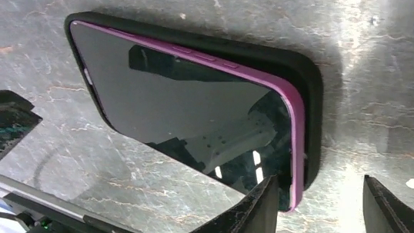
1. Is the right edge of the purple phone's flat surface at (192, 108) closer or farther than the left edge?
Closer.
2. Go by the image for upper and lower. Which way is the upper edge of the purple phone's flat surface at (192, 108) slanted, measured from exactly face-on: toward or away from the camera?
Toward.
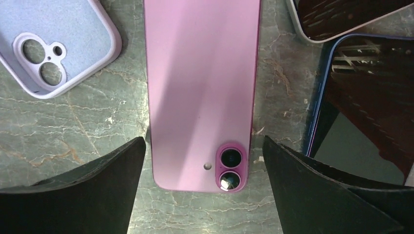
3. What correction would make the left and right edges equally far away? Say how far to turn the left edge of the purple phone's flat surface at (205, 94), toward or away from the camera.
Turn it toward the camera by 3°.
